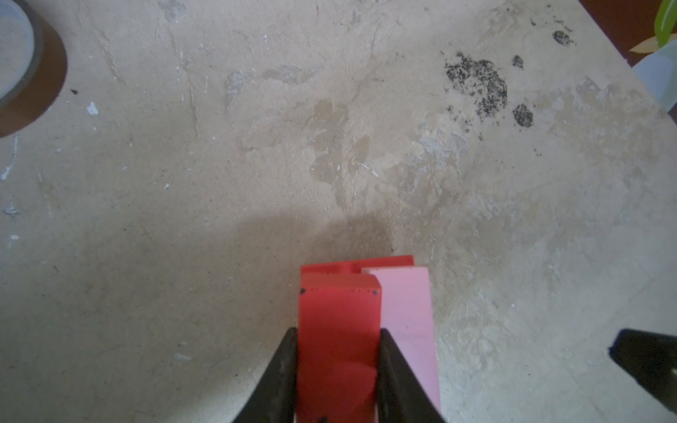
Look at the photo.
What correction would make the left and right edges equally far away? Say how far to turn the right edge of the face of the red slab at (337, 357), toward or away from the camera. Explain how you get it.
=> Normal (right, down, forward): x=0.01, y=-0.03, z=-1.00
Result: Turn it 1° toward the camera.
